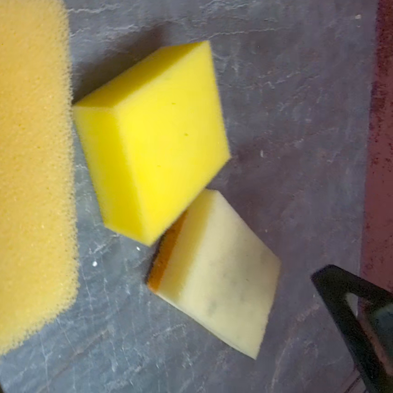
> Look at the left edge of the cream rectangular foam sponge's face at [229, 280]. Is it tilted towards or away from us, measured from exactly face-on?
towards
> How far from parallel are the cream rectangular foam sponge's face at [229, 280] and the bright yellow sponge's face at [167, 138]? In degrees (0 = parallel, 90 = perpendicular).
1°
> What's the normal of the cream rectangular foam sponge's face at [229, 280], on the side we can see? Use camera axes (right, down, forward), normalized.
(0.88, 0.19, -0.43)
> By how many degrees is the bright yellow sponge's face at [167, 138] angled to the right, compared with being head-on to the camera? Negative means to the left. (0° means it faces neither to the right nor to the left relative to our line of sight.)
61
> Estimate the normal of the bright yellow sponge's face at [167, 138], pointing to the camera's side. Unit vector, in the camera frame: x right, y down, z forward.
(0.89, 0.17, -0.43)
